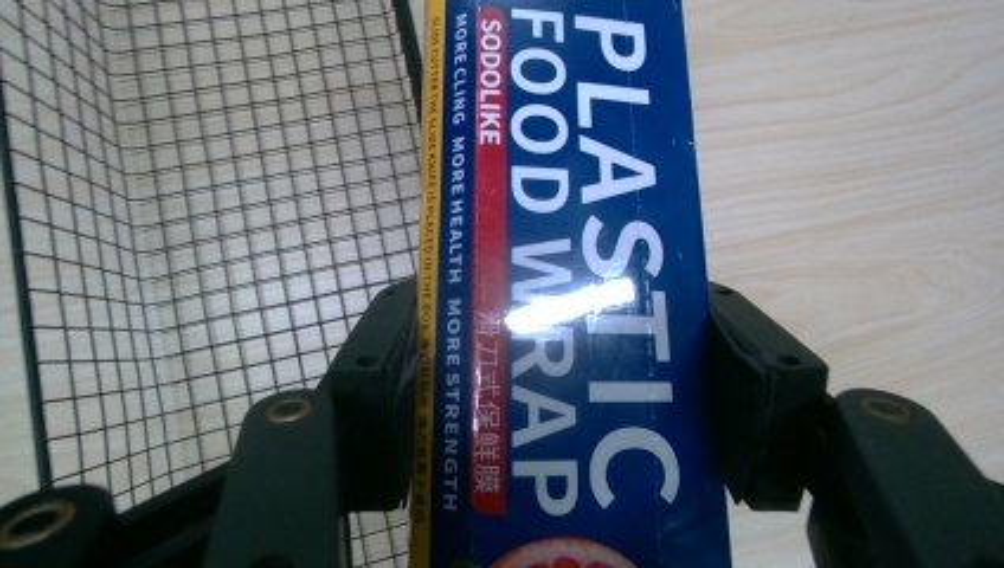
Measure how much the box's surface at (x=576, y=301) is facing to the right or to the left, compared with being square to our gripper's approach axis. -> to the right by 9°
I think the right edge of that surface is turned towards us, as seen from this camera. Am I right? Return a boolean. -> false
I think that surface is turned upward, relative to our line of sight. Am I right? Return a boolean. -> true
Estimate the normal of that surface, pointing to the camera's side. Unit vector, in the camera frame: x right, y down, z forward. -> [0.14, -0.23, -0.96]
